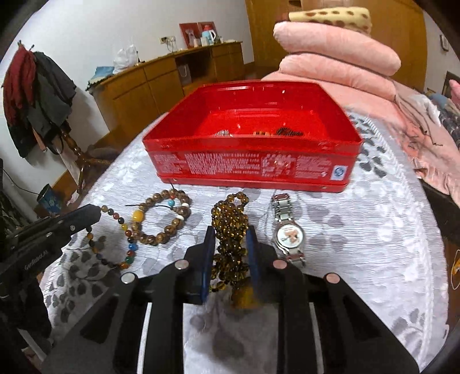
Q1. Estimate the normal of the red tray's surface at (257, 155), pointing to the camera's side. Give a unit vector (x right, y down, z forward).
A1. [-0.20, 0.72, -0.66]

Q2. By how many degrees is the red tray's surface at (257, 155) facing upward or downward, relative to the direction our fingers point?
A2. 33° down

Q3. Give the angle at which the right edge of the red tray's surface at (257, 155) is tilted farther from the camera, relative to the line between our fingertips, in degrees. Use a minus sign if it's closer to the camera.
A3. -11

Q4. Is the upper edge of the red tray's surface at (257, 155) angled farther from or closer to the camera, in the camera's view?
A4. closer

